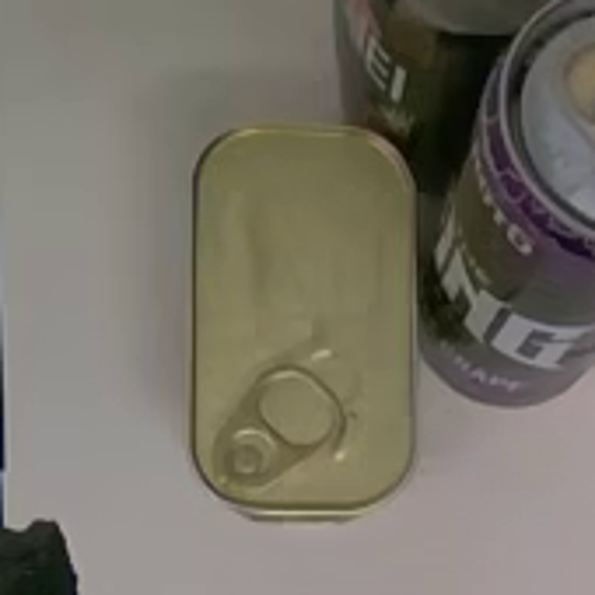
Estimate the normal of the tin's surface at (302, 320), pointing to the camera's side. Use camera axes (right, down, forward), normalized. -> (-0.01, -0.23, -0.97)
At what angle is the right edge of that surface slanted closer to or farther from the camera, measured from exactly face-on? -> 0 degrees
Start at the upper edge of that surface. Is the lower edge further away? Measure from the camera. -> No
